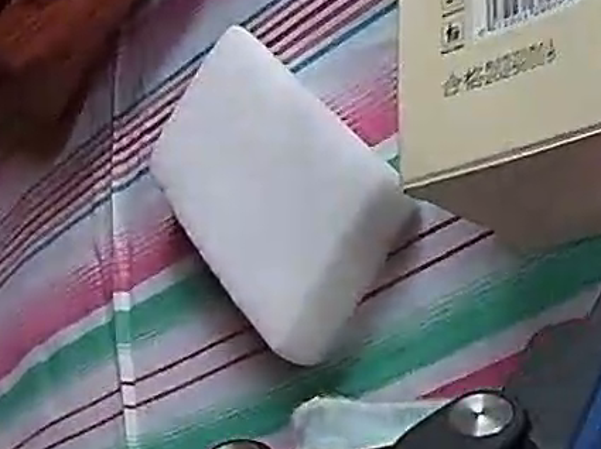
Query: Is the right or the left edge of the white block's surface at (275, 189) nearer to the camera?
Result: Right.
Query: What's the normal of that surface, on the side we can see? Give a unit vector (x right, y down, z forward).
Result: x=-0.69, y=-0.25, z=-0.68
